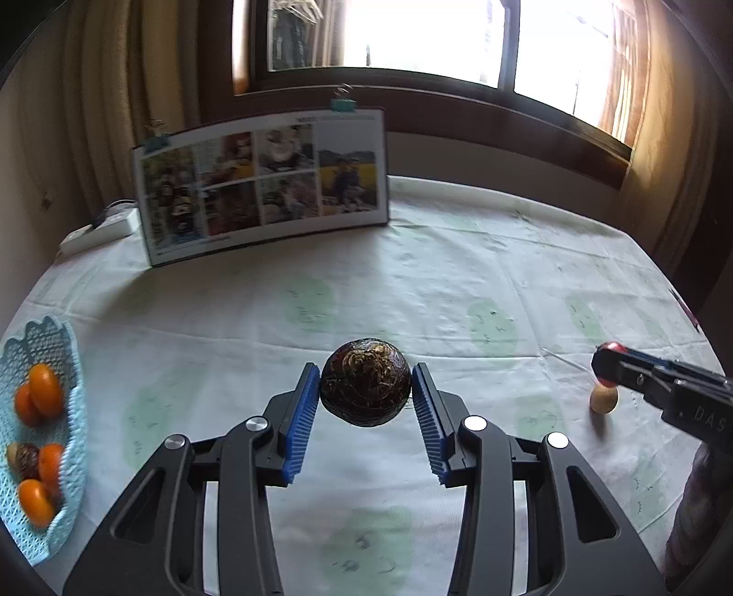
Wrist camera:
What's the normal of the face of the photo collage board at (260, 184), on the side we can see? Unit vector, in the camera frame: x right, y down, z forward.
[0.32, 0.40, -0.86]
